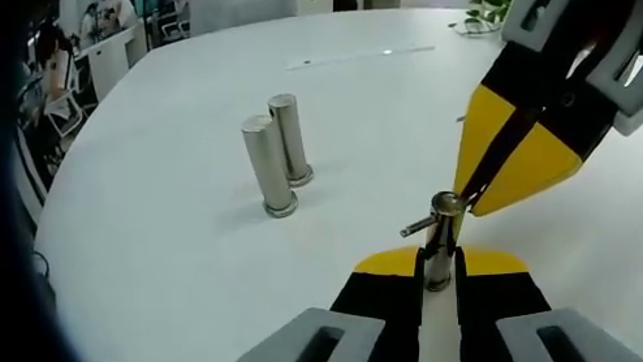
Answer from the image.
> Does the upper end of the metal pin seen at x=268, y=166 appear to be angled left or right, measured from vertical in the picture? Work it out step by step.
Ends: upper x=256, y=115; lower x=284, y=216
Result: left
